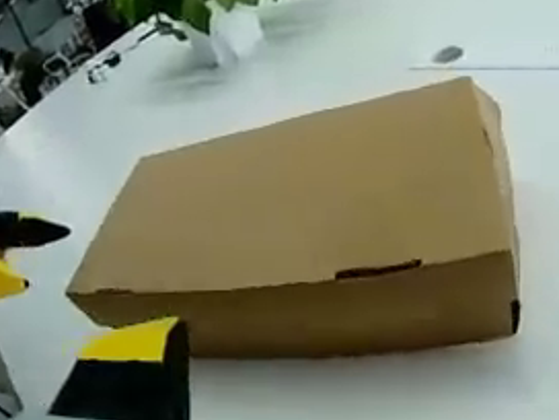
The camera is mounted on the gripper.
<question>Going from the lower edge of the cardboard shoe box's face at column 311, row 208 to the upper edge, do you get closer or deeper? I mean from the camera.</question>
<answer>Deeper</answer>
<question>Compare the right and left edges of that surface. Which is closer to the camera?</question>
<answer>Right</answer>
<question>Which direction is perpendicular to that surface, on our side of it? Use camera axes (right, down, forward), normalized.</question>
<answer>[-0.43, -0.66, -0.61]</answer>
